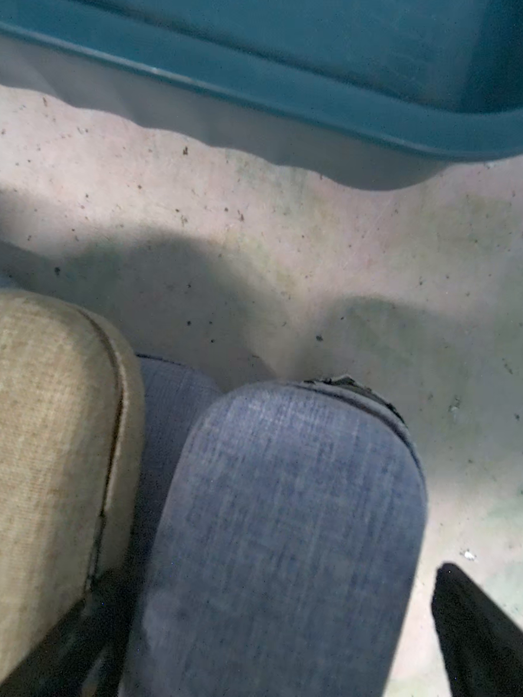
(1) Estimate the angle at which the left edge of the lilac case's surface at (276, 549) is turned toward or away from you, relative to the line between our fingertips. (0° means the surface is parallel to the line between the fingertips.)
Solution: 0°
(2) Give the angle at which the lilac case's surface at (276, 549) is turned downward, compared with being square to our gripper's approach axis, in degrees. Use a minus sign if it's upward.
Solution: -29
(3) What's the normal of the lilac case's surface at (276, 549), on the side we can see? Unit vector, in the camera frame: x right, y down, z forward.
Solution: (-0.03, -0.05, -1.00)
